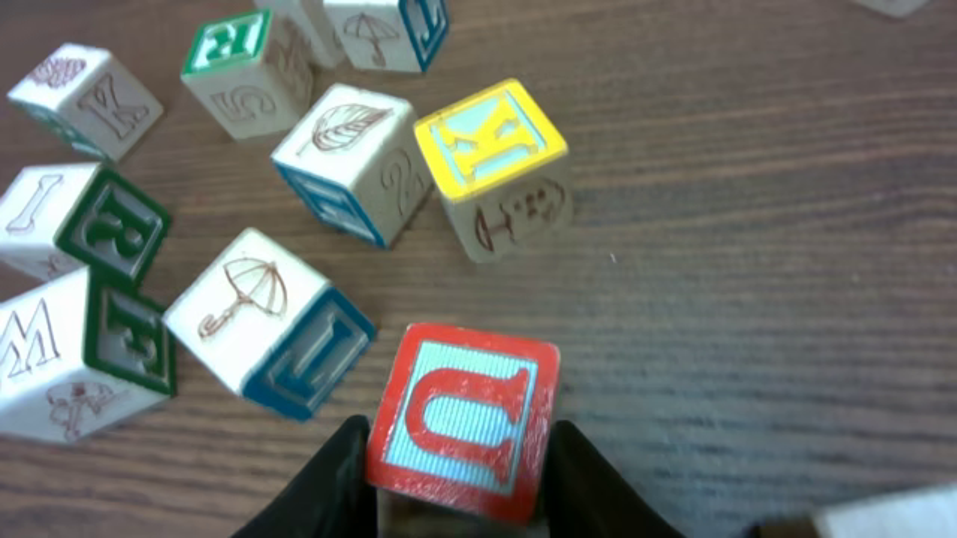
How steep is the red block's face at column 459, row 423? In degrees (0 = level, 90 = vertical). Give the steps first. Normal (right, down, forward): (-0.12, -0.50, -0.86)
Up: (-0.20, -0.49, -0.85)
Result: 5°
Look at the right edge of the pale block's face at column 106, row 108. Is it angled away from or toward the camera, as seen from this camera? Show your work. Normal (right, down, forward): (0.89, 0.31, -0.33)
Result: away
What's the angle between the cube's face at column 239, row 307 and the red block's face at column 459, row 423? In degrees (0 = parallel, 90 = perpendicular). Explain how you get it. Normal (right, down, forward): (-0.20, -0.46, -0.87)
Other normal: (-0.12, -0.50, -0.86)
Result: 5°
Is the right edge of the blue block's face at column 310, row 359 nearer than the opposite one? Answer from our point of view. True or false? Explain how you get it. Normal (right, down, forward): (0.79, 0.43, -0.44)
Result: false
